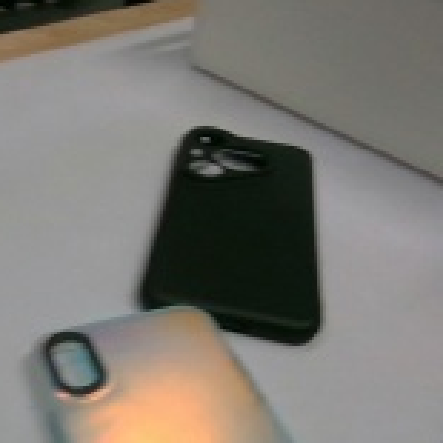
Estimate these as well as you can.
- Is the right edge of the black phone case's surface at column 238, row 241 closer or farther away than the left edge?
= Farther away.
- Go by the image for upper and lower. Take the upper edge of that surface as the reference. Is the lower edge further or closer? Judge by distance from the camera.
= Closer.
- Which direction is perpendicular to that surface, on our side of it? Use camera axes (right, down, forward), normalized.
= x=0.19, y=-0.81, z=-0.55
